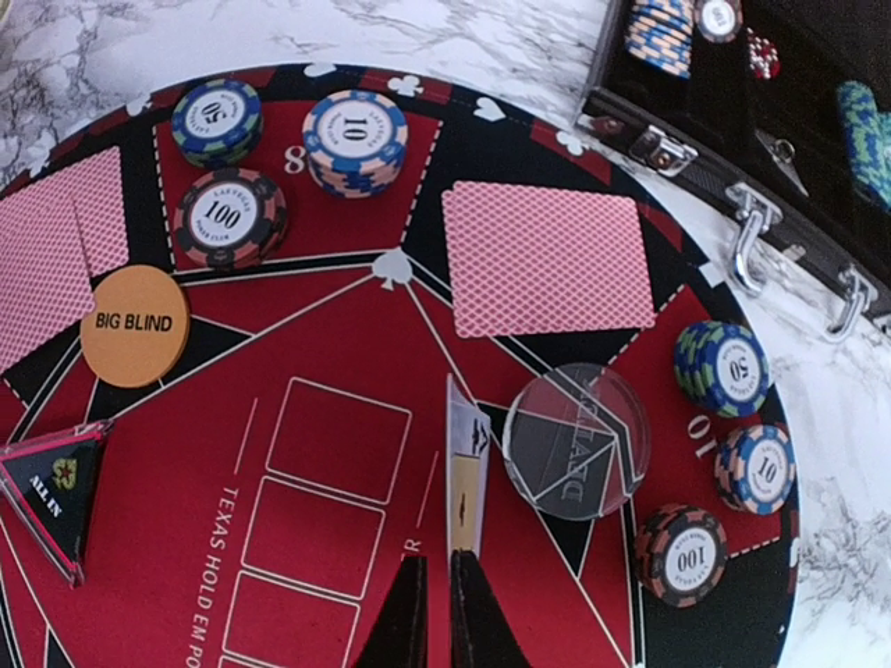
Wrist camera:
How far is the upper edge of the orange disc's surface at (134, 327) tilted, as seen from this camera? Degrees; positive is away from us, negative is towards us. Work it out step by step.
Normal (right, down, forward): x=0.17, y=-0.21, z=-0.96
Result: 14

